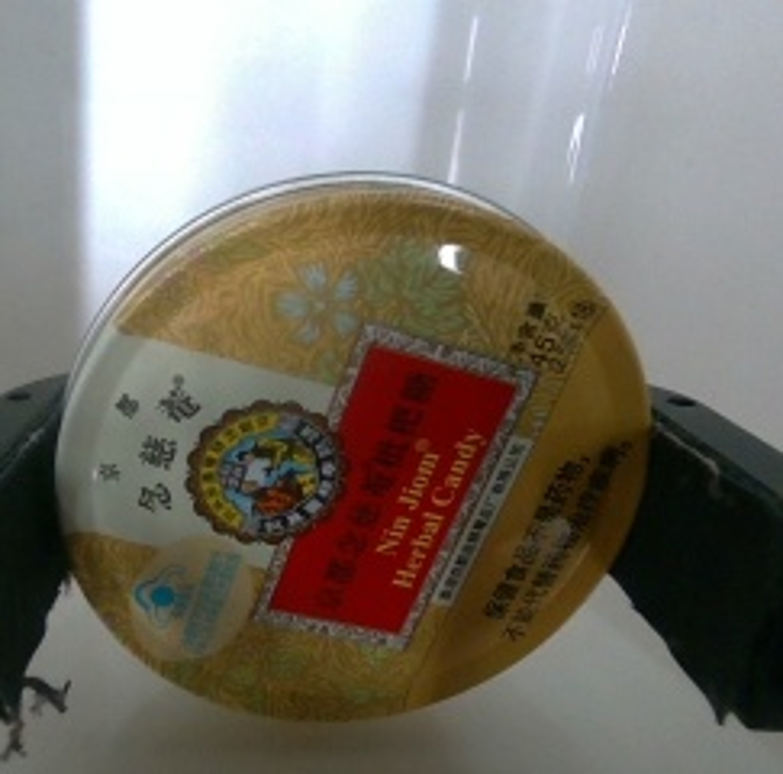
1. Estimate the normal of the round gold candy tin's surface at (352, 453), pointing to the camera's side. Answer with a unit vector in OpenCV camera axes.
[0.22, 0.35, -0.91]
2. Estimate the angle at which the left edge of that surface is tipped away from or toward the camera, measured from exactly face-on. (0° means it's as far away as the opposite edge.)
11° toward the camera
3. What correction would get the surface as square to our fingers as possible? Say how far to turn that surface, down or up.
turn it 3° up
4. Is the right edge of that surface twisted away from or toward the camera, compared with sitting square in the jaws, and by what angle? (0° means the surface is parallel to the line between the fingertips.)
3° away from the camera
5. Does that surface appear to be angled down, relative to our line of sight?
yep
